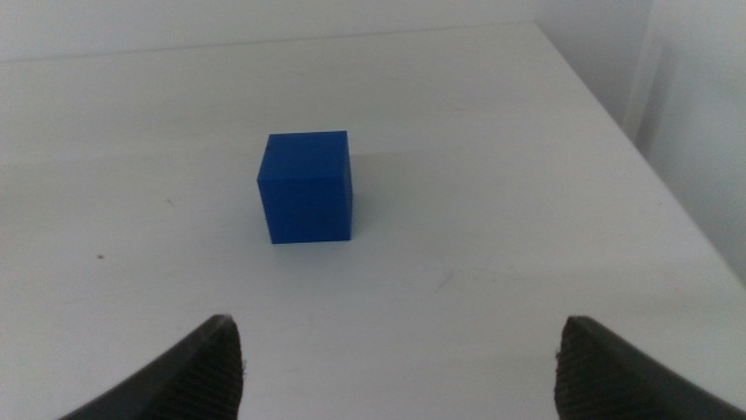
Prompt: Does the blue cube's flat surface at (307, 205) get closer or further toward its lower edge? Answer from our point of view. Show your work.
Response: Normal (right, down, forward): (0.04, 0.66, -0.75)
Result: Further

